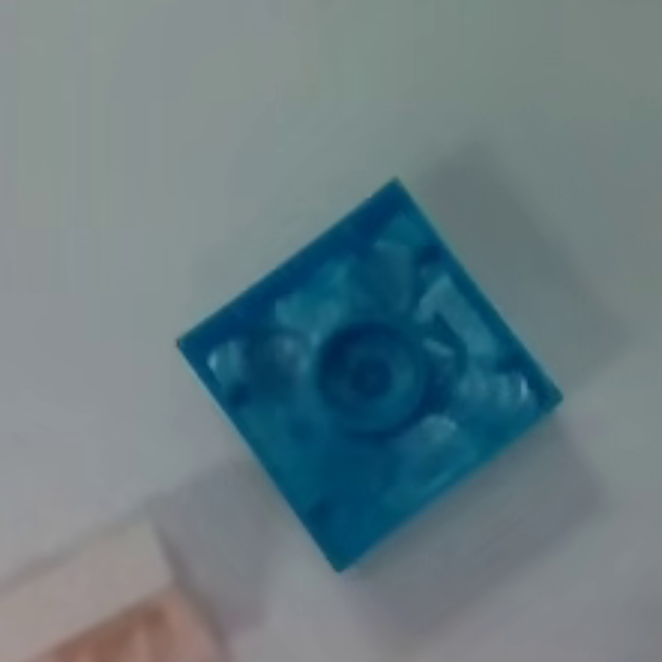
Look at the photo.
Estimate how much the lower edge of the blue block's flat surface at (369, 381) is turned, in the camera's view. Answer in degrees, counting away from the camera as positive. -5
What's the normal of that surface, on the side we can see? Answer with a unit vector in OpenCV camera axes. [-0.04, -0.12, -0.99]
